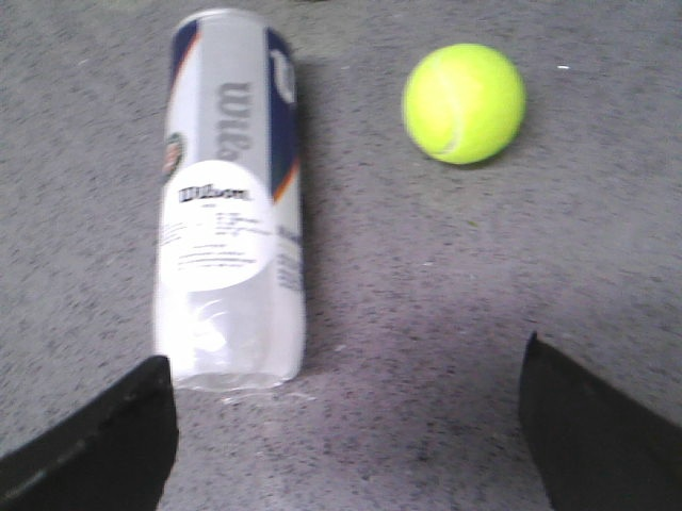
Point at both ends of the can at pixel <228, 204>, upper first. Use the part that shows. <227, 8> and <228, 390>
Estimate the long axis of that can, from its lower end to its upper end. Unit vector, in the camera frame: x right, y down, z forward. (-0.08, -0.93, 0.36)
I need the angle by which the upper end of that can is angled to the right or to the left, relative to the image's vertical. 0 degrees
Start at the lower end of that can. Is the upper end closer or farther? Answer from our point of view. farther
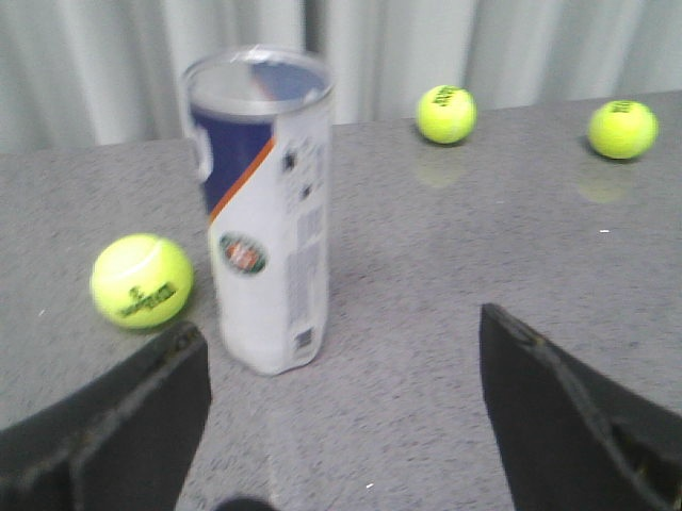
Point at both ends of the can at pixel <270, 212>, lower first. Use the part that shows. <277, 374> and <261, 45>
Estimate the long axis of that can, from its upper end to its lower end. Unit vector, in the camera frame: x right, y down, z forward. (-0.05, 0.73, 0.68)
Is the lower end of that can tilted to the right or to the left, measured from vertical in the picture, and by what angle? to the right by 3 degrees
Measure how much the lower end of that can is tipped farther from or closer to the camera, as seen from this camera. farther from the camera by 43 degrees
